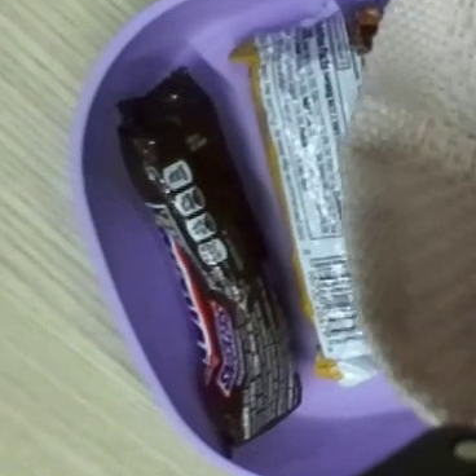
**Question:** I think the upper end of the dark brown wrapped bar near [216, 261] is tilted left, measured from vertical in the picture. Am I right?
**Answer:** yes

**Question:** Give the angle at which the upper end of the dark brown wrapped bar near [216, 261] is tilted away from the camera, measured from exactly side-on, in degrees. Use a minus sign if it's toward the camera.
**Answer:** -23

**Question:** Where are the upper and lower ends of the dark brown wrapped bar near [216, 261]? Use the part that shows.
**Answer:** [155, 77] and [276, 438]

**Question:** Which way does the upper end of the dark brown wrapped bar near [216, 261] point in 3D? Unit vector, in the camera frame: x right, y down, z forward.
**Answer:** (-0.28, -0.89, -0.36)

